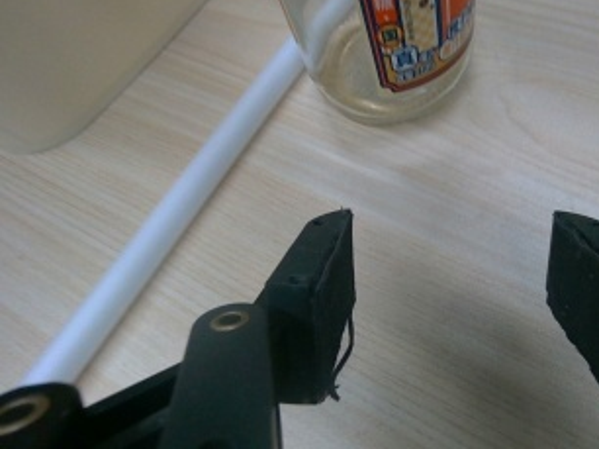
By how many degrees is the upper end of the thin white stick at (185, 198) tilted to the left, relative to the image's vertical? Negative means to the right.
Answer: -37
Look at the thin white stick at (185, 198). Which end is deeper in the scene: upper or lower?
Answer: Upper.
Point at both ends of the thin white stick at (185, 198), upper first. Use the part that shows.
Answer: (299, 45) and (42, 389)
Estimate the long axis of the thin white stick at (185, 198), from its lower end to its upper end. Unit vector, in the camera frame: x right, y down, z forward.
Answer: x=0.50, y=-0.84, z=0.22
